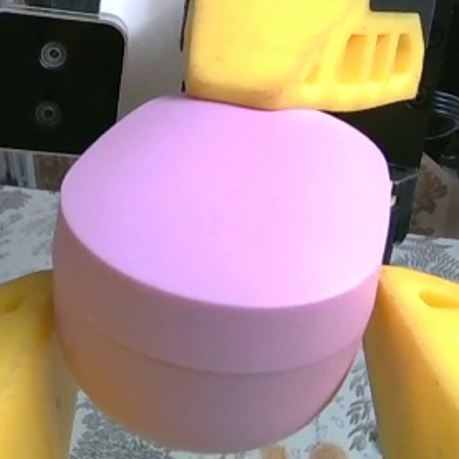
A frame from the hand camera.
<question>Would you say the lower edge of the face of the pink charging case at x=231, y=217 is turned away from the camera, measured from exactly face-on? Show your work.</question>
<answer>Normal (right, down, forward): [0.15, -0.78, -0.61]
Result: Nope.</answer>
